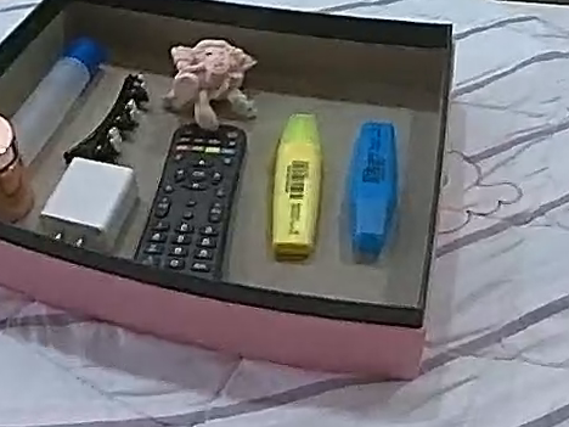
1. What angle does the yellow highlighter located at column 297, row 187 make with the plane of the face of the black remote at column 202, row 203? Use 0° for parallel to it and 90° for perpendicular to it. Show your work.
Ends: upper column 301, row 113; lower column 292, row 260
Axis, lower to upper (right, down, forward): x=0.06, y=-0.78, z=0.62
Other normal: x=-0.01, y=-0.71, z=-0.70
Result: 7°
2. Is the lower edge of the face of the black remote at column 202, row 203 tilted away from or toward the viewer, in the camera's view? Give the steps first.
Normal (right, down, forward): x=-0.01, y=-0.71, z=-0.70
Result: toward
